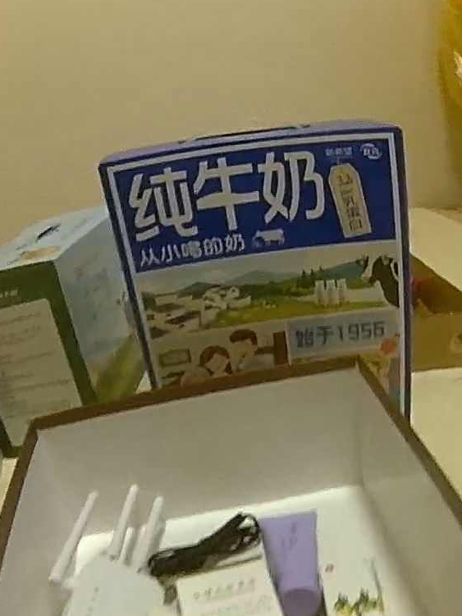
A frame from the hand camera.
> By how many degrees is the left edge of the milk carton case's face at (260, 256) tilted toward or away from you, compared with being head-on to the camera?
7° toward.
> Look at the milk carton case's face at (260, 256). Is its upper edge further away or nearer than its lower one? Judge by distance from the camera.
Nearer.
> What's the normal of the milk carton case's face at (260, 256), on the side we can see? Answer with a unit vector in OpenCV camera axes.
(0.07, 0.32, -0.95)
